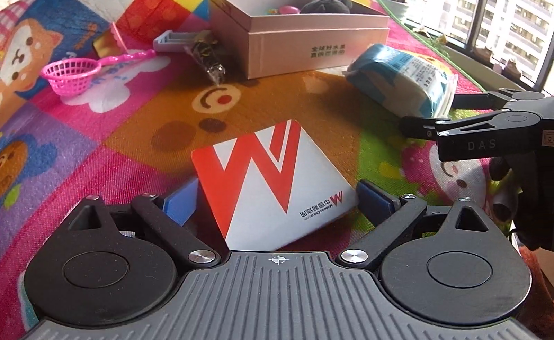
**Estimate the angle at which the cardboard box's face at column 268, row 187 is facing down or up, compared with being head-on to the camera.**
32° up

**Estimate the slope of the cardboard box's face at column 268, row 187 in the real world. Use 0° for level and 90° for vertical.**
6°

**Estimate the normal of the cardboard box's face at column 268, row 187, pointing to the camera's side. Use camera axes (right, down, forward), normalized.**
(0.06, -0.58, -0.81)

